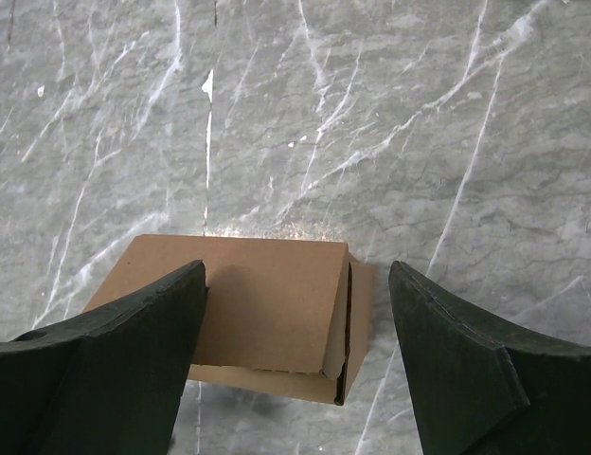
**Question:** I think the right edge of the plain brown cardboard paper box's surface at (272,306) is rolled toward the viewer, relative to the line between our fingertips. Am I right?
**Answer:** yep

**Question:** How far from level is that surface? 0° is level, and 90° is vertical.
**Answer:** 31°

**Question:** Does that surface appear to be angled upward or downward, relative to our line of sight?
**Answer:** up

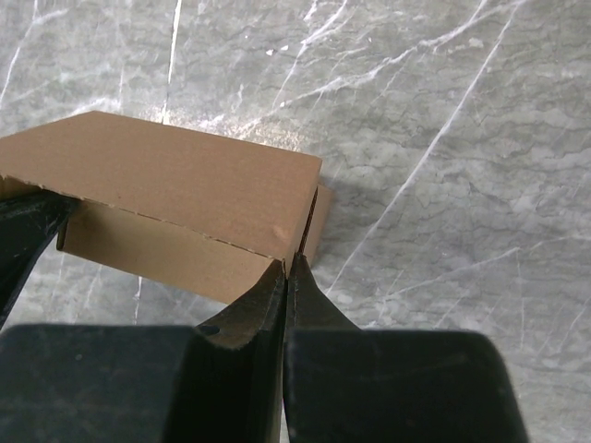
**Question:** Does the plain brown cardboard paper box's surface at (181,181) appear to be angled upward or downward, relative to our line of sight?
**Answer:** up

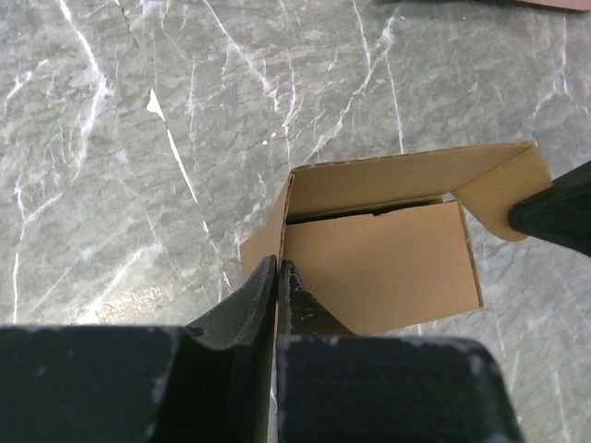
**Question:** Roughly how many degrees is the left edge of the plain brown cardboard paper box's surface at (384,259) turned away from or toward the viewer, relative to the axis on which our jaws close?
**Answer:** toward by 13°

